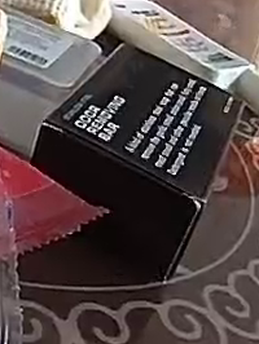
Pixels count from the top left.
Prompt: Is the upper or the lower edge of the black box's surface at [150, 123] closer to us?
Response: the lower edge

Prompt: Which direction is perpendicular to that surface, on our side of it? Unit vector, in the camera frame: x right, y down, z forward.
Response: (0.37, -0.81, -0.46)

